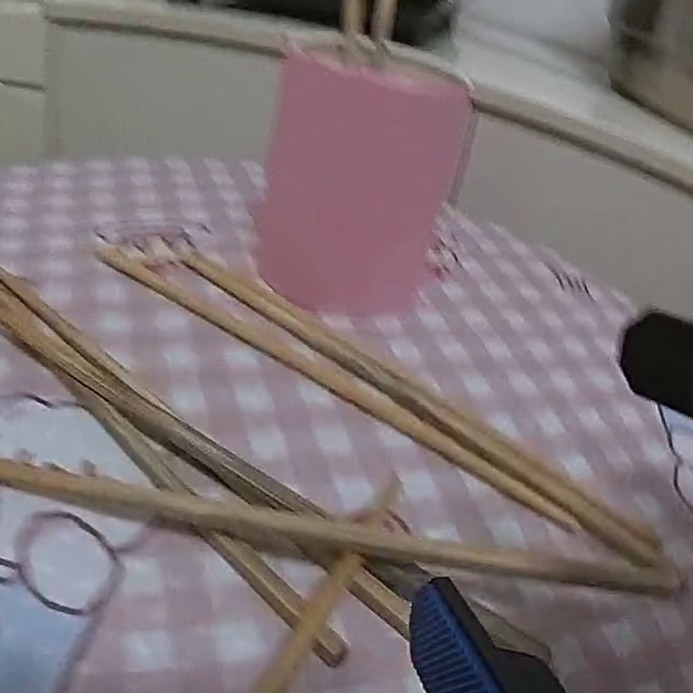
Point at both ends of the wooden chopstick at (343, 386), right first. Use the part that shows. (579, 528) and (98, 252)
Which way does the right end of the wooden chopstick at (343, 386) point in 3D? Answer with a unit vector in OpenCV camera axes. (0.84, 0.45, -0.31)
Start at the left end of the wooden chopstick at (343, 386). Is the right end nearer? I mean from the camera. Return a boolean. True
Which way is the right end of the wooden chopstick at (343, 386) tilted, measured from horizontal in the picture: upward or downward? Down
